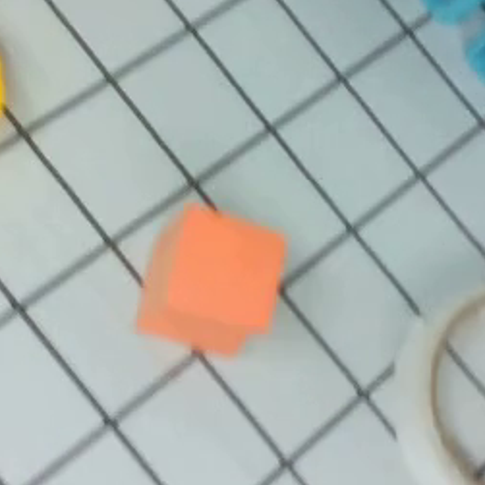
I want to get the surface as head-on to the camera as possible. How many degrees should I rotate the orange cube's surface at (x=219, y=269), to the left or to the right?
turn it to the left by 18 deg
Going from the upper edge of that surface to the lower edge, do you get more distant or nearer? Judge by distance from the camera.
nearer
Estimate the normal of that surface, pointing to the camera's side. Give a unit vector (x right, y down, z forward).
x=0.32, y=-0.27, z=-0.91
